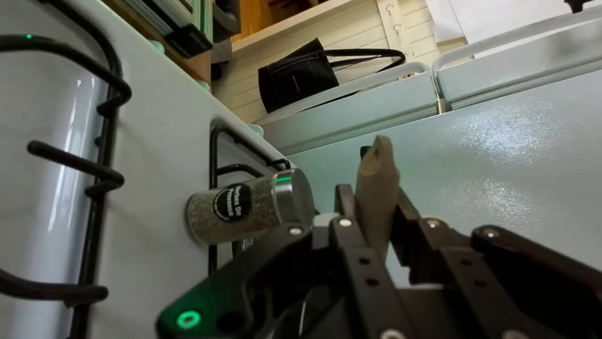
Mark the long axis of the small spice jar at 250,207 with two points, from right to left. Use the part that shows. 311,190 and 185,226
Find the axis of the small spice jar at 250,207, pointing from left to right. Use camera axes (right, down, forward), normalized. x=0.92, y=-0.28, z=-0.28
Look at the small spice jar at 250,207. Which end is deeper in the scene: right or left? The left end.
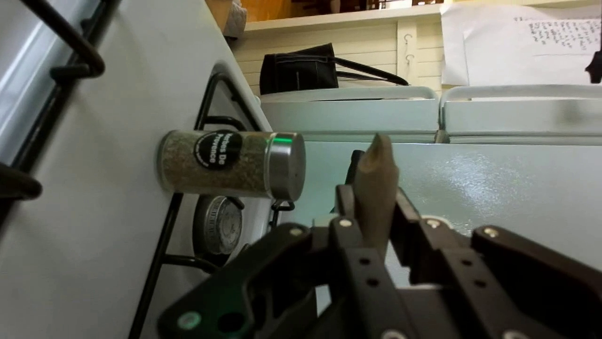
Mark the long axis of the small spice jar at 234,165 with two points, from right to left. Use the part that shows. 305,171 and 157,158
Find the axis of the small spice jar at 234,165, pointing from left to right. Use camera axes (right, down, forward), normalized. x=0.97, y=0.08, z=-0.22
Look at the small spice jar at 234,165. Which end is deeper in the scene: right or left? The left end.
